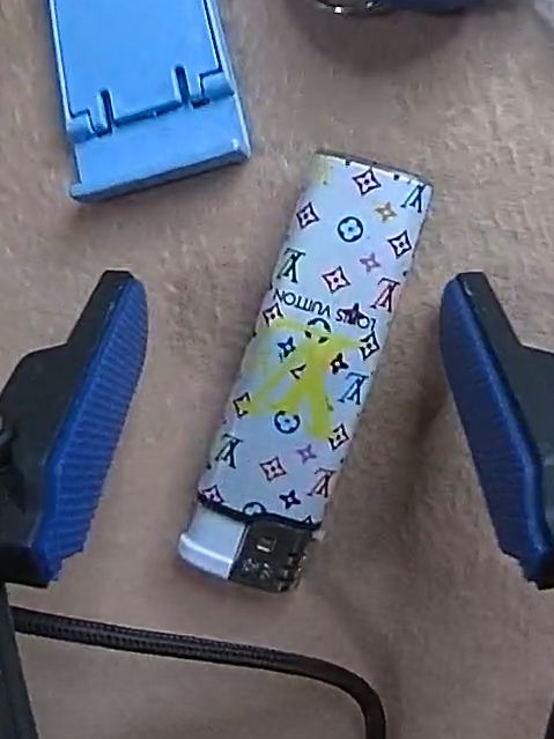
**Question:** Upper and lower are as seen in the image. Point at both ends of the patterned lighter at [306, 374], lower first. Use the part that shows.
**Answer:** [232, 581] and [374, 163]

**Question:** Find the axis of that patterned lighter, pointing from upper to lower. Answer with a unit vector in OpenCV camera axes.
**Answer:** x=-0.31, y=0.94, z=0.15

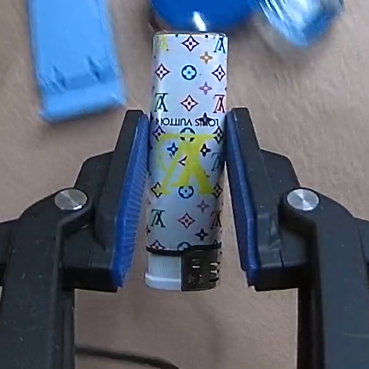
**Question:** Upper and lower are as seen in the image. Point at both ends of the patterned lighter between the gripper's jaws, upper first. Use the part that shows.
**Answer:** [193, 32] and [179, 290]

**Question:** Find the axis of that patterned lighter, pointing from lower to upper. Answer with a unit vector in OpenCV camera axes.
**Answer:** x=0.05, y=-0.99, z=-0.14

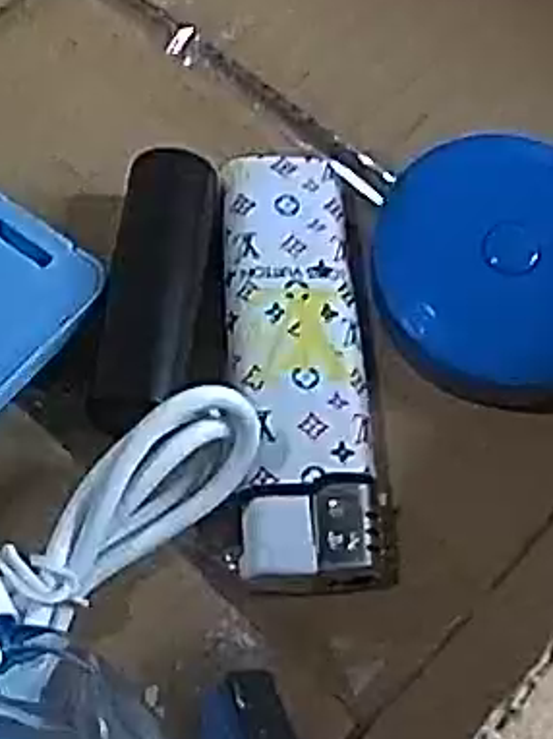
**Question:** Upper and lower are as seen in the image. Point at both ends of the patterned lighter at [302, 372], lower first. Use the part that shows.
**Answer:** [323, 592] and [274, 152]

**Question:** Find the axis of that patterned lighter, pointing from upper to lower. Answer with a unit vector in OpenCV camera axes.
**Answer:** x=0.09, y=0.88, z=-0.47

